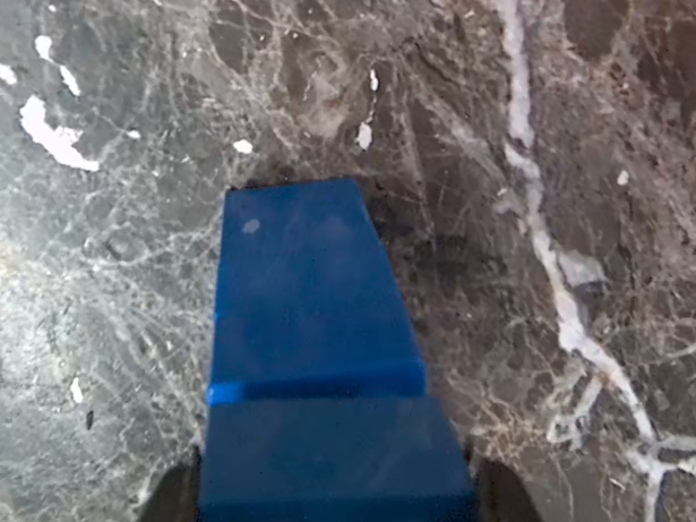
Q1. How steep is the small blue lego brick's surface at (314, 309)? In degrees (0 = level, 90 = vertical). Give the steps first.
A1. Normal (right, down, forward): [-0.02, -0.90, -0.44]
Up: [0.12, 0.42, -0.90]
Result: 89°

